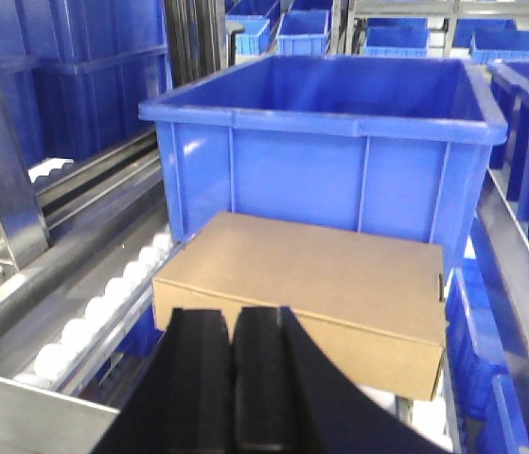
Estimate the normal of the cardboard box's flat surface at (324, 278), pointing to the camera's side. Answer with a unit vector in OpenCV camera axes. x=-0.02, y=-0.89, z=-0.46
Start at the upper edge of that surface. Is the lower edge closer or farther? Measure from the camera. closer
